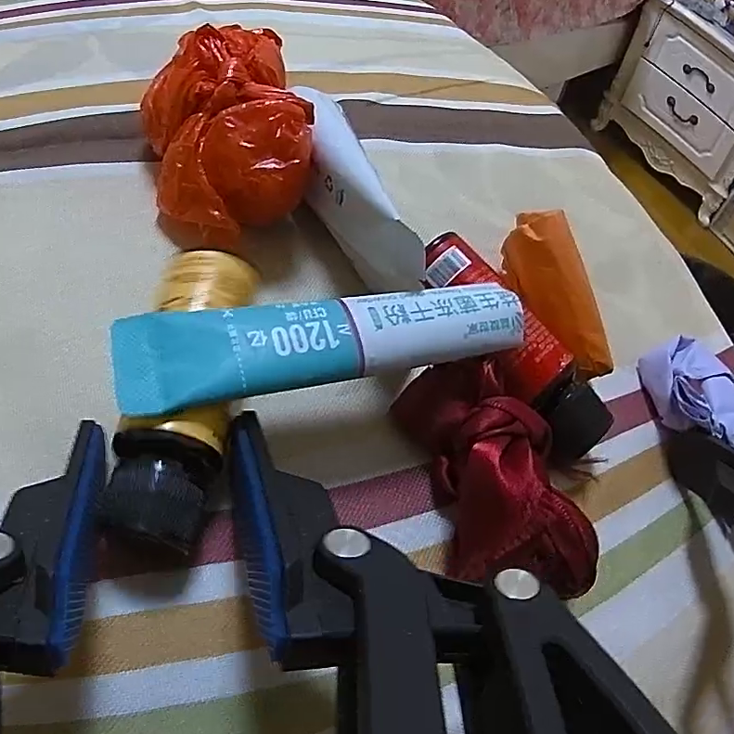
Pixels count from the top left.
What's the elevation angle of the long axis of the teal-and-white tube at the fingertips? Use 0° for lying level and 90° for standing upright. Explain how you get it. Ends: right (523, 313); left (113, 369)
Axis, left to right (right, down, forward): (0.92, -0.13, 0.38)
Up: (0.30, -0.53, -0.79)
Result: 3°
